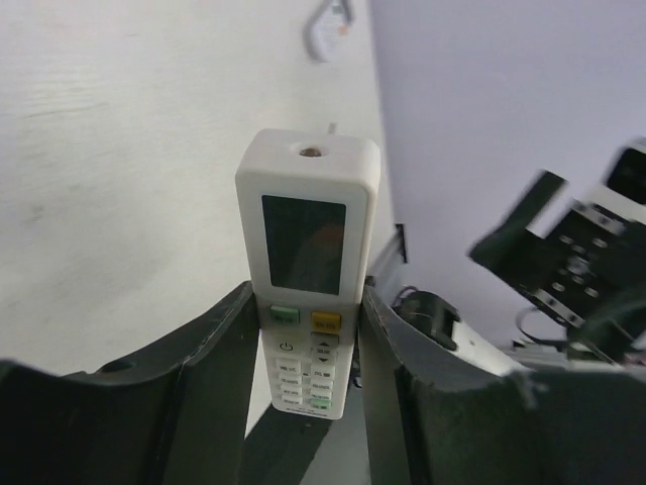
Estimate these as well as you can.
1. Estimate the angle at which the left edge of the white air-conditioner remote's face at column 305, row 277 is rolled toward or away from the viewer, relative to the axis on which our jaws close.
6° away
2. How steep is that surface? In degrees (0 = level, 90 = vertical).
77°
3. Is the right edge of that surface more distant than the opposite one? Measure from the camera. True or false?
false
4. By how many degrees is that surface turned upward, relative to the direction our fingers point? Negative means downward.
7
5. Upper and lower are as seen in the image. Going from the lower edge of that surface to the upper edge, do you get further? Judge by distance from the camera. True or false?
false
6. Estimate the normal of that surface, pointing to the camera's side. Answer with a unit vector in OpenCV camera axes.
(-0.12, 0.68, -0.72)
